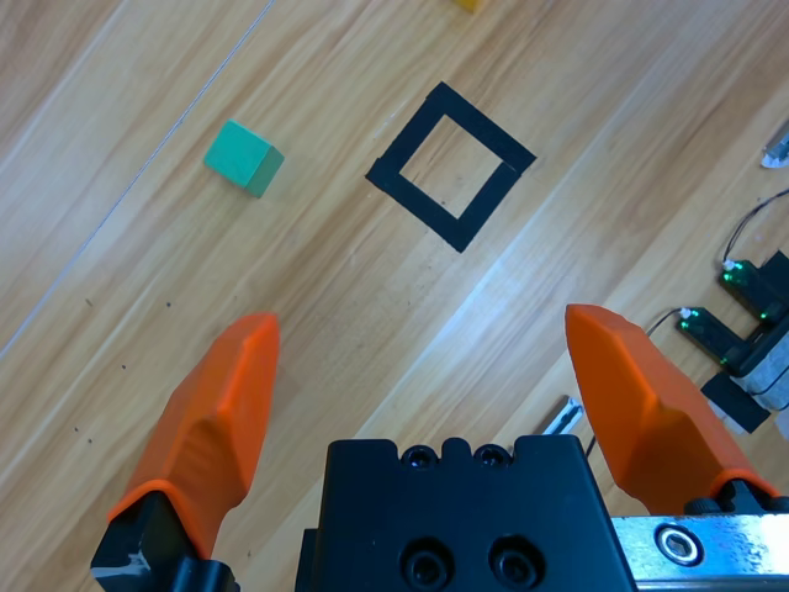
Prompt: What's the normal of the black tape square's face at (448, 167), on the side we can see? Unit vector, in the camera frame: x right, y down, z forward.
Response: (-0.03, 0.01, -1.00)

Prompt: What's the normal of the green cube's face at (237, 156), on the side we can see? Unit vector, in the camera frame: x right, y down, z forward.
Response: (-0.07, 0.00, -1.00)

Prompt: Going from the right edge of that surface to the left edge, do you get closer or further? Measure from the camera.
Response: further

